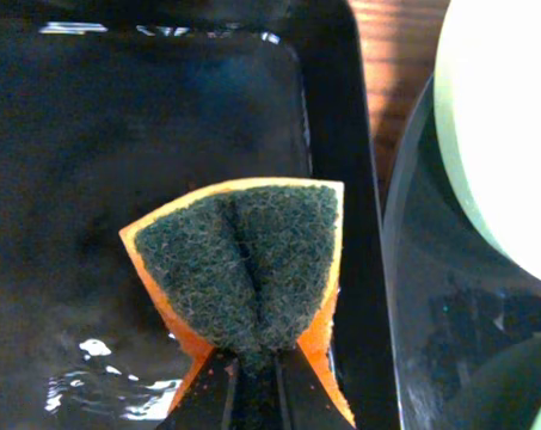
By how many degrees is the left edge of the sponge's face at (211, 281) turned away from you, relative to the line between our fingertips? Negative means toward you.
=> -3
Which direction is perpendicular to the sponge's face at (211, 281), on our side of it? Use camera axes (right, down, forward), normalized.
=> (0.09, -0.12, -0.99)
